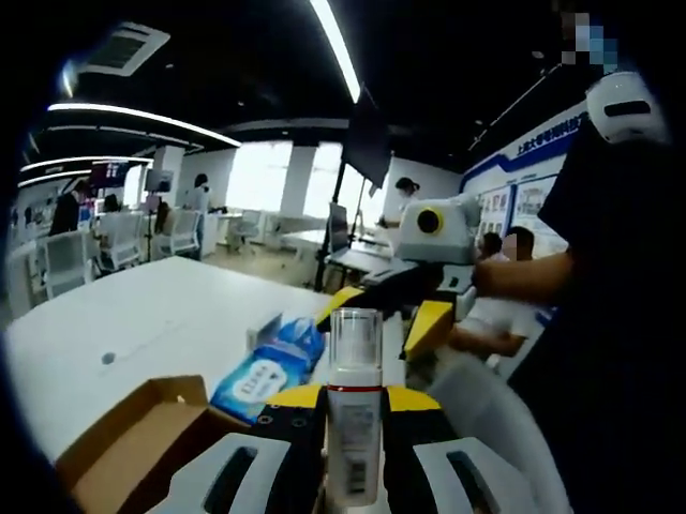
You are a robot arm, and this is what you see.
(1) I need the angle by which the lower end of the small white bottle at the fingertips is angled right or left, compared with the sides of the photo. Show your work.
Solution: Ends: lower <349, 506>; upper <358, 309>
Result: Left by 3 degrees.
